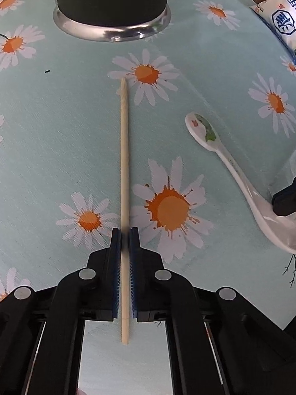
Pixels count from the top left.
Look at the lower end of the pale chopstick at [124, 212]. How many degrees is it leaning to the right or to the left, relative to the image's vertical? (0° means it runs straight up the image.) 0 degrees
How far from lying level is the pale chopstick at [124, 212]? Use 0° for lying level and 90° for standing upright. 0 degrees
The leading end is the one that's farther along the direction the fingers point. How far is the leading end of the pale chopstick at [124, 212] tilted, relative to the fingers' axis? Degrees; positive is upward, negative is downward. 67
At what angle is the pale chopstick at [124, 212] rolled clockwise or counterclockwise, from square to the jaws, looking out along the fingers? CCW by 1 degree
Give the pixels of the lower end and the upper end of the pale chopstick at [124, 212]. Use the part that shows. [126, 344] and [124, 77]
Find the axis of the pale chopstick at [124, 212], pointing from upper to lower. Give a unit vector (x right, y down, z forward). (0.02, 1.00, -0.06)
